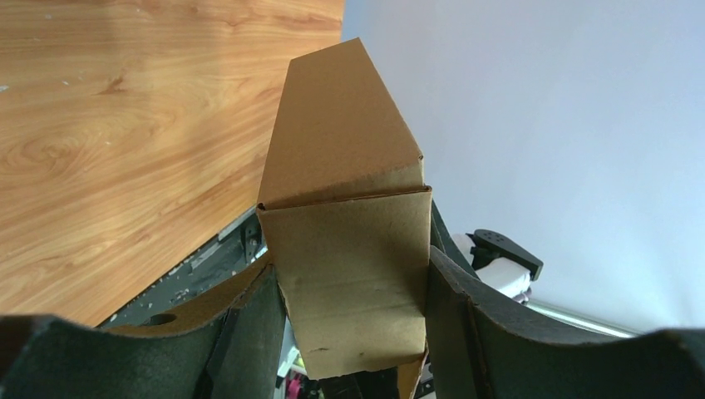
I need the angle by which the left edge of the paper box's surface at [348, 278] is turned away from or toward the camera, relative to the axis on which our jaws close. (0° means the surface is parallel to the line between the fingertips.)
toward by 7 deg
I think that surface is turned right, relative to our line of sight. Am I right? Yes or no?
yes
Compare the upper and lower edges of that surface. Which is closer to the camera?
upper
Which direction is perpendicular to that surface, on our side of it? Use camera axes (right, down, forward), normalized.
x=0.11, y=0.47, z=-0.87
